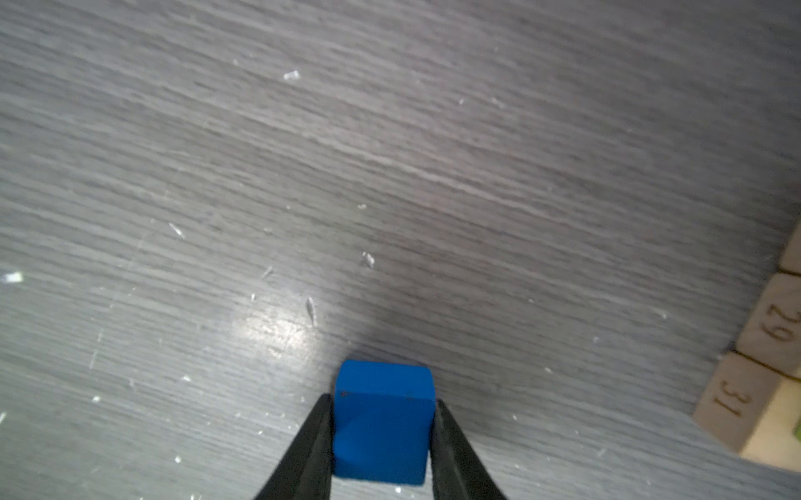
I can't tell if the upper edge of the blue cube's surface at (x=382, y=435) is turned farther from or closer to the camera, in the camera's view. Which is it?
closer to the camera
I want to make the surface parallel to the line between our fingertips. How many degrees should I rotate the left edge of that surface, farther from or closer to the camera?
turn it 2° closer to the camera
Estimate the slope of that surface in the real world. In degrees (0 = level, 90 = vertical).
2°
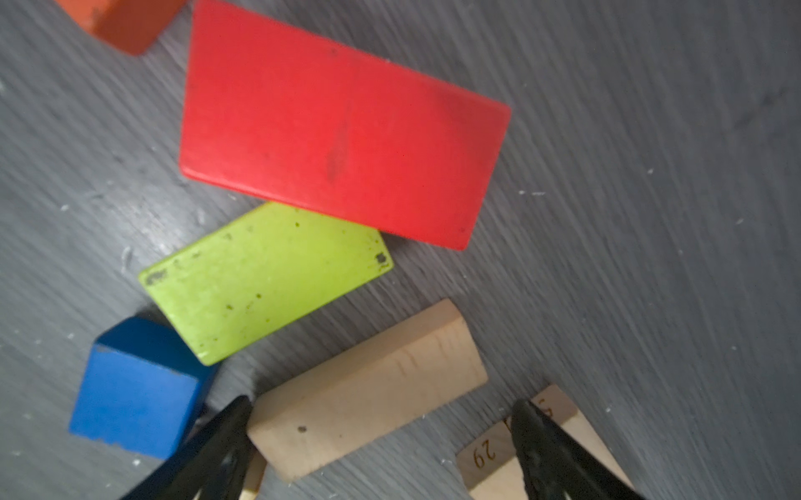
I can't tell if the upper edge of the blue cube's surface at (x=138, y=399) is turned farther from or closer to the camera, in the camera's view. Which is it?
closer to the camera
